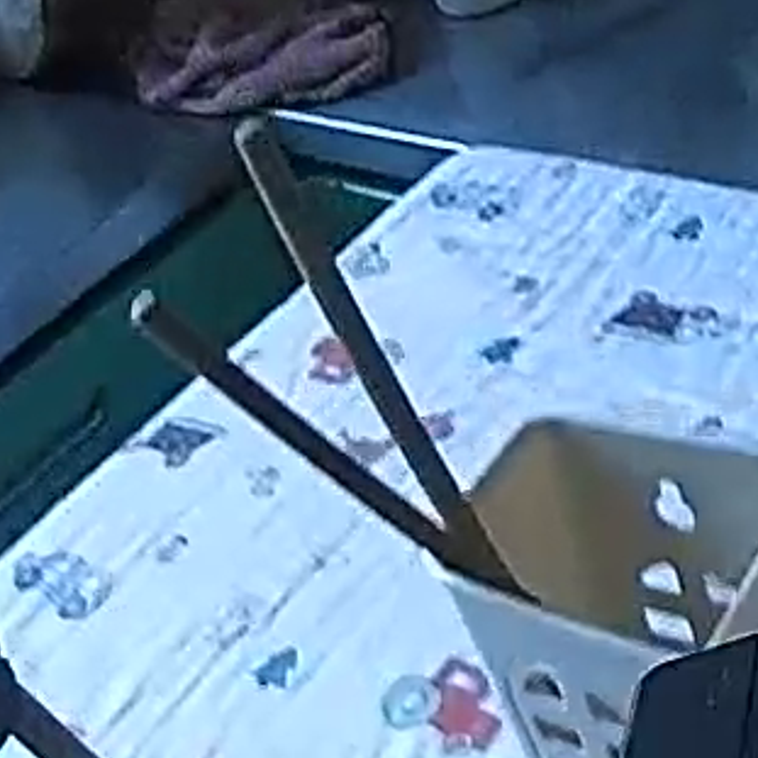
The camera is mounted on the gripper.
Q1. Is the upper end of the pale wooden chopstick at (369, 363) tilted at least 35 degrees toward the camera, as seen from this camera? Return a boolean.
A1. False

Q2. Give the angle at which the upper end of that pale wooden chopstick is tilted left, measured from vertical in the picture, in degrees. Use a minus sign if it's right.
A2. 29

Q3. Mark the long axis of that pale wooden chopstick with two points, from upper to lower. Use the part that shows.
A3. (243, 122) and (507, 598)

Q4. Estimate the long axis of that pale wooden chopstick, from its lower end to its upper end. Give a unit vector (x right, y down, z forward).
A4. (-0.45, -0.80, -0.41)

